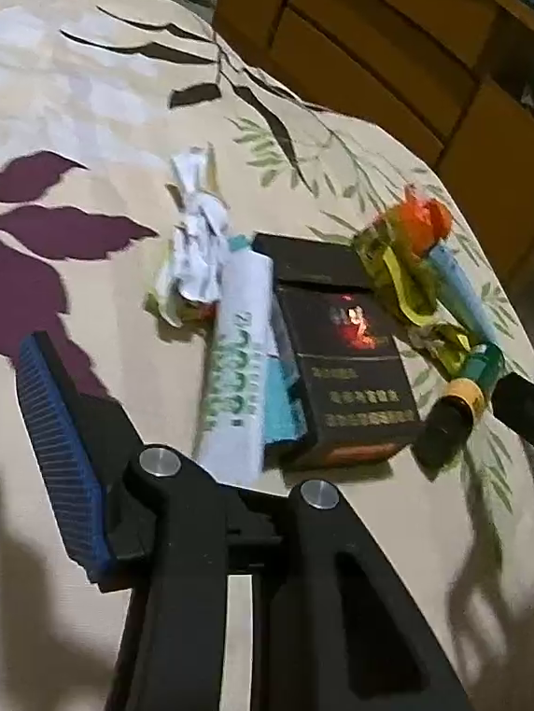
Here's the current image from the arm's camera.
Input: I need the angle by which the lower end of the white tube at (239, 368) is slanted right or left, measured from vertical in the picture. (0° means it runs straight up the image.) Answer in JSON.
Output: {"direction": "left", "degrees": 5}
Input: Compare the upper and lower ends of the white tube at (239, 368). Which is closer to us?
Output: lower
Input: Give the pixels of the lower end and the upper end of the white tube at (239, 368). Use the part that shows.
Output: (223, 486) and (245, 249)
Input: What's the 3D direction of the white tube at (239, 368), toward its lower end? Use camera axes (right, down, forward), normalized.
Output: [-0.03, 0.91, -0.41]
